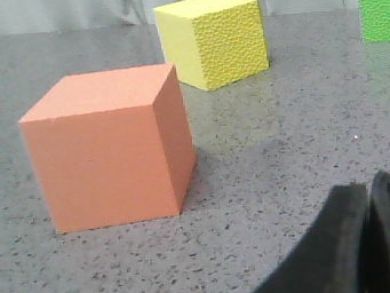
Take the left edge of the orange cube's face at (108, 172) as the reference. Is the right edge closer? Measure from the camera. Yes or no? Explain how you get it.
Normal (right, down, forward): (-0.11, 0.46, -0.88)
Result: yes
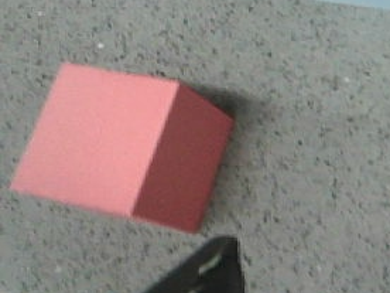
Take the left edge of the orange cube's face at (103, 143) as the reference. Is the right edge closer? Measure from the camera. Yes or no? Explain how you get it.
Normal (right, down, forward): (-0.44, -0.25, -0.86)
Result: yes
